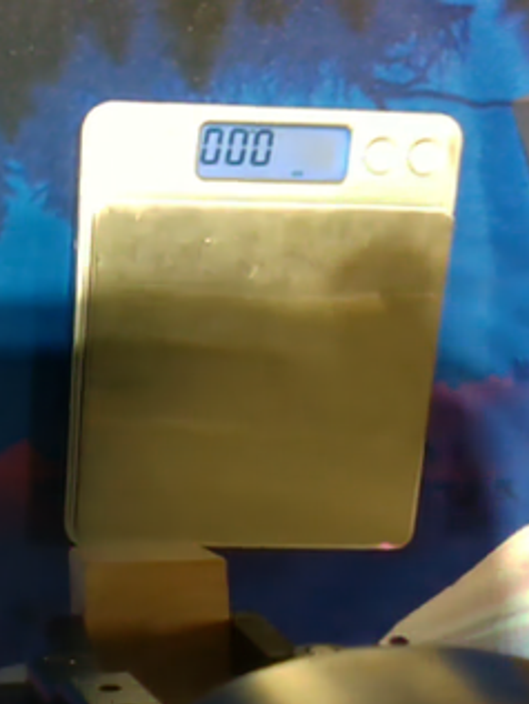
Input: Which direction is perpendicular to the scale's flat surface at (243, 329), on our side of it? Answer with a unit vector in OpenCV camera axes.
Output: (0.32, 0.18, -0.93)
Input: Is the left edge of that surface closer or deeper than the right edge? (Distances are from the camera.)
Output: closer
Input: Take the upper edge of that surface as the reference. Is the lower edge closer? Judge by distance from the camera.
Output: no
